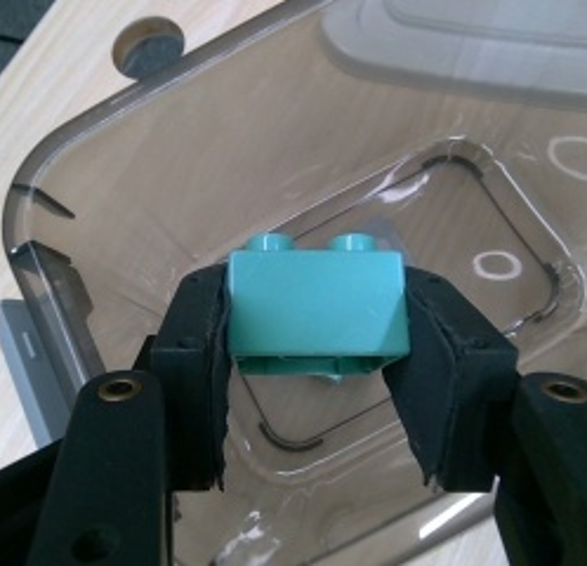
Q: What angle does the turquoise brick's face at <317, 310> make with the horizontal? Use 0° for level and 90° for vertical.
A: 7 deg.
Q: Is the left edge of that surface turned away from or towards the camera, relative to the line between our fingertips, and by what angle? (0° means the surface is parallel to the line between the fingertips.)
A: Away by 2 deg.
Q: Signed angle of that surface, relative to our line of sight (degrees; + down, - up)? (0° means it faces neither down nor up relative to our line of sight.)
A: -8
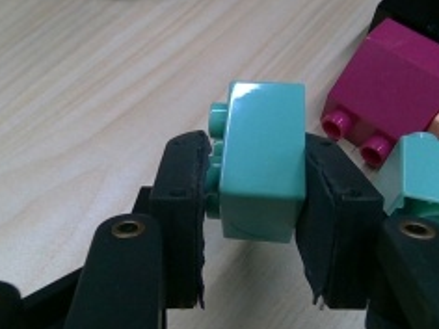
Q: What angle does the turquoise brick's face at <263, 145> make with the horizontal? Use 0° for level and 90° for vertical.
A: 2 deg.
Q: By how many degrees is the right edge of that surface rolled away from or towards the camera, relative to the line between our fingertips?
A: Towards by 3 deg.
